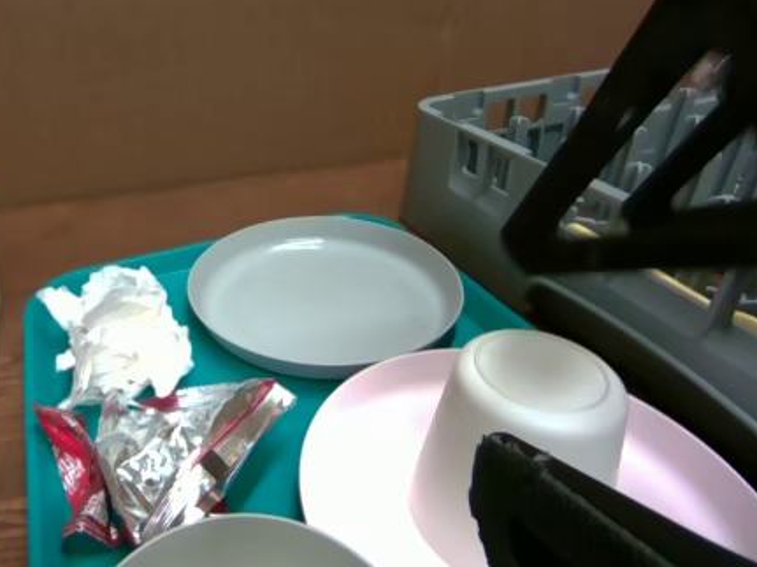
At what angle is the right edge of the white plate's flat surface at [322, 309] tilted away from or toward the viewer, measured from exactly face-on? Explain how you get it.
Normal (right, down, forward): [0.08, -0.82, -0.57]
Result: 3 degrees away from the viewer
